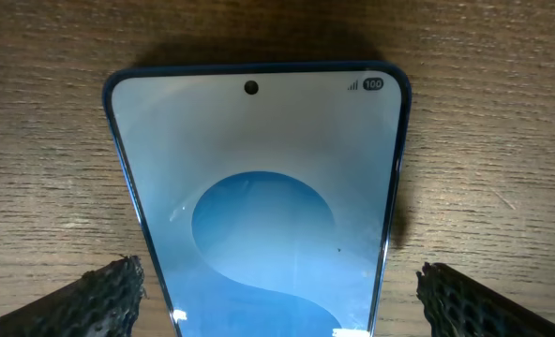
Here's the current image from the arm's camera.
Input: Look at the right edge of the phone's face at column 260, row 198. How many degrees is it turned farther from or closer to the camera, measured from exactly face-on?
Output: closer by 7°
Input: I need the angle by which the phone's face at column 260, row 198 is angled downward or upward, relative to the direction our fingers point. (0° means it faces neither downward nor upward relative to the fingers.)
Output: down by 1°
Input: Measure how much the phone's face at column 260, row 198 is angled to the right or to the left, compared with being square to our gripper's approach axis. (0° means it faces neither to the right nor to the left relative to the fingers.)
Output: left by 1°
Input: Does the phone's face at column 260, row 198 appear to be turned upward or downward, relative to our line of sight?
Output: down
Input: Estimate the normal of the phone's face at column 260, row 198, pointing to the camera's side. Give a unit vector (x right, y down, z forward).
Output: x=-0.05, y=0.45, z=-0.89
